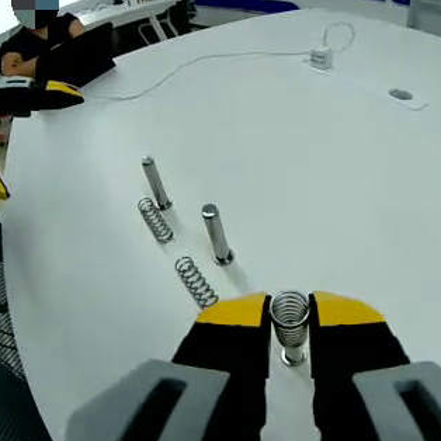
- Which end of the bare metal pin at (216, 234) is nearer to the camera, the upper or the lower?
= upper
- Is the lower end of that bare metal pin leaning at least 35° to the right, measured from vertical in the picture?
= no
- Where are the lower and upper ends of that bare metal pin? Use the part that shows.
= (226, 264) and (207, 204)
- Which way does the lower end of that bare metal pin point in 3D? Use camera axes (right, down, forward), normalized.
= [0.17, 0.65, 0.74]
